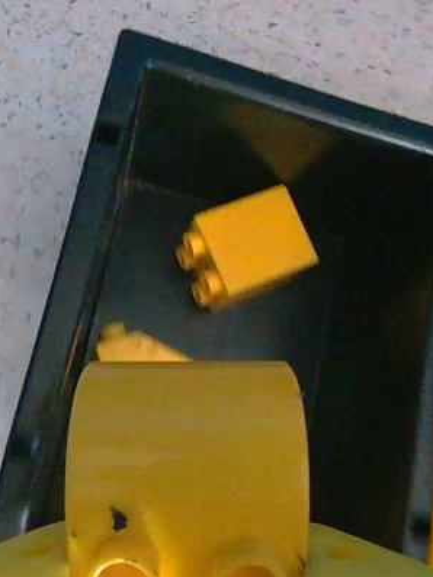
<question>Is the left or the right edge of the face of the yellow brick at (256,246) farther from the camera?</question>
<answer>the right edge</answer>
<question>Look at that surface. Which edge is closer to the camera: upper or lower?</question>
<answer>the lower edge</answer>
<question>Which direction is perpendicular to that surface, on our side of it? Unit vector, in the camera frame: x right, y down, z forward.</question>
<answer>(0.22, -0.23, -0.95)</answer>
